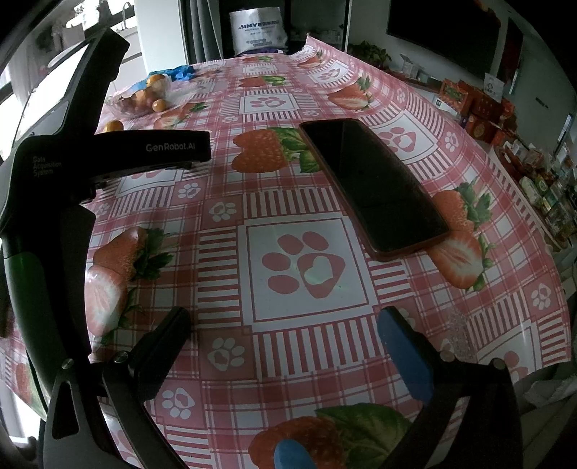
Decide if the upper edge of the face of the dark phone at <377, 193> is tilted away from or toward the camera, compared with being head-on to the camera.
Away.
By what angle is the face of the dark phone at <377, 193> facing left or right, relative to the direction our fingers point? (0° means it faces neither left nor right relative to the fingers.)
6 degrees left.
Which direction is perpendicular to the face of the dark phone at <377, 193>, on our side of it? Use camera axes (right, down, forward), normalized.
(-0.05, -0.55, -0.83)
